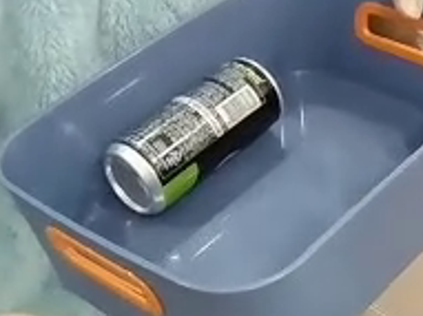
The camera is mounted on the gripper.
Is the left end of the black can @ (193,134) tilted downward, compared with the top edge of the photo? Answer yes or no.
yes
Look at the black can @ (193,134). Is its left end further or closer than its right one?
closer
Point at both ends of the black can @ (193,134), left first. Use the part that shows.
(116,195) and (270,75)
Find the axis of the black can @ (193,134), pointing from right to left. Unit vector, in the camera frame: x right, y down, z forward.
(-0.67, 0.56, -0.48)
